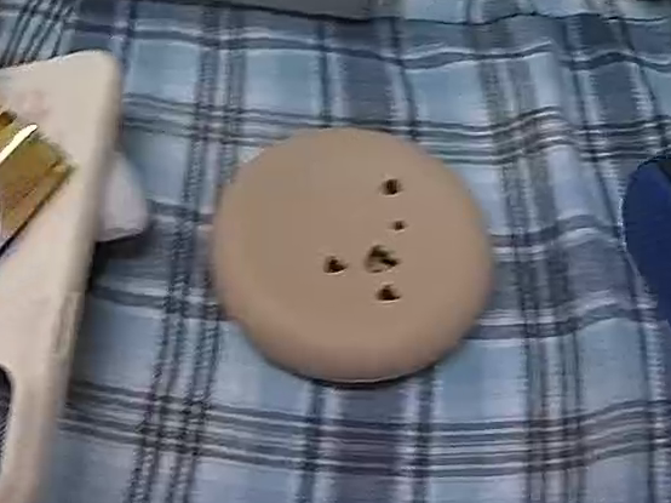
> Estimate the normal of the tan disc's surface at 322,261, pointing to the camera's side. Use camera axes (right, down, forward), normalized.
(0.03, -0.42, -0.91)
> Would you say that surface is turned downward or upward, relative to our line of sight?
upward
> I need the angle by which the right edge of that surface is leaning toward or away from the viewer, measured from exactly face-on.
1° away from the viewer
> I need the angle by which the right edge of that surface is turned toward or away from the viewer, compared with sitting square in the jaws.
0°
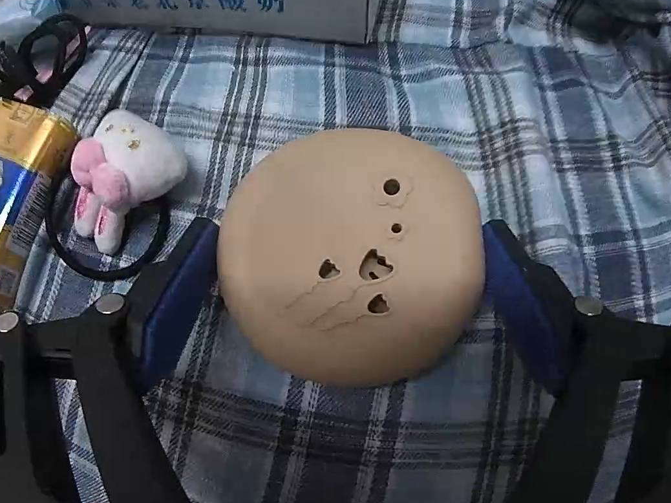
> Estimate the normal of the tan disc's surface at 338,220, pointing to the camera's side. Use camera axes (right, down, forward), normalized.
(-0.06, -0.28, -0.96)
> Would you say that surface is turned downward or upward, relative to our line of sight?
upward
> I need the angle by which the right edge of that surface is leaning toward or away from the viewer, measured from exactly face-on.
4° toward the viewer
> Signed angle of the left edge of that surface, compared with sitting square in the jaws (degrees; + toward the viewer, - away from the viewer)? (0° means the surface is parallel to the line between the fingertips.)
-3
